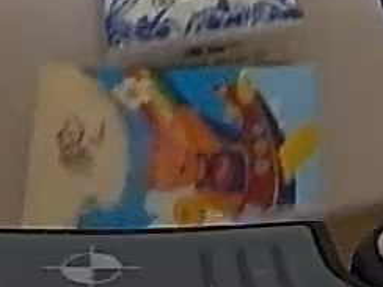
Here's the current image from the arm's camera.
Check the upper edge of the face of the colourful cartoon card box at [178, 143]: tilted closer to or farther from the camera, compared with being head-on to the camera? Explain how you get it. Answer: Normal (right, down, forward): (0.08, -0.35, -0.93)
Result: Farther from the camera
